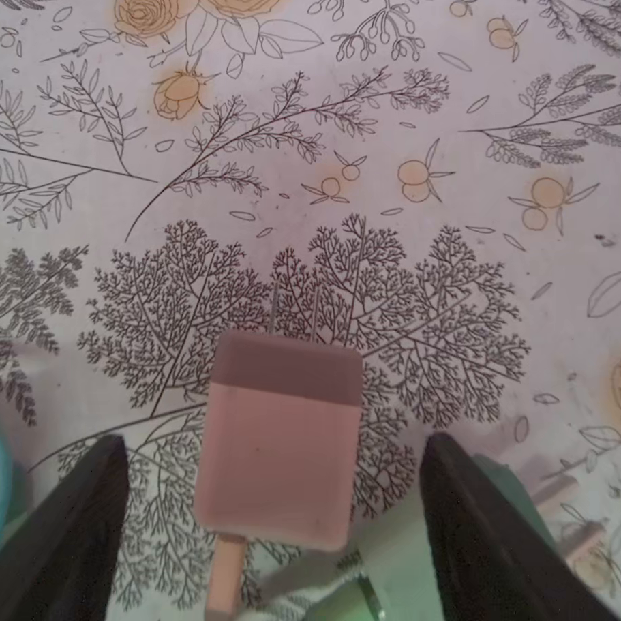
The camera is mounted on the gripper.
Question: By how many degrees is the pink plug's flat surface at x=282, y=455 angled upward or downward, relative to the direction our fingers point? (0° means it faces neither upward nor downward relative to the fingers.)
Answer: Upward by 39 deg

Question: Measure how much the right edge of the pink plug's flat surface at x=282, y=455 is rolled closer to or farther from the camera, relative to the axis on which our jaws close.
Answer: Closer to the camera by 2 deg

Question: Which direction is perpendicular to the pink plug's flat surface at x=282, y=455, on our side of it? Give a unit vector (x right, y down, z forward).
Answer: (0.05, 0.00, -1.00)

